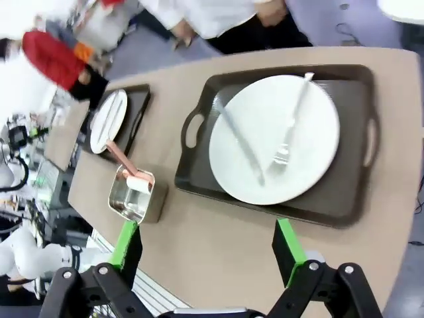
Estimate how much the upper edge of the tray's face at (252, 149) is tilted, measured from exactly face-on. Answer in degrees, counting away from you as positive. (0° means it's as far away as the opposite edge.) 21
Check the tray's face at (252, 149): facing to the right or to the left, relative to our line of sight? left
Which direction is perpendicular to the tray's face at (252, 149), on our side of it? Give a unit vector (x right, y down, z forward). x=-0.52, y=-0.30, z=-0.80
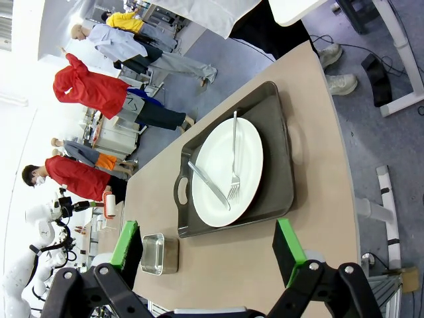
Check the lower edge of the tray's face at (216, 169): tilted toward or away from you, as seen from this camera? toward
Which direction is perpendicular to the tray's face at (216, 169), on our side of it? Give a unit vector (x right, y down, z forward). x=-0.75, y=-0.28, z=-0.60
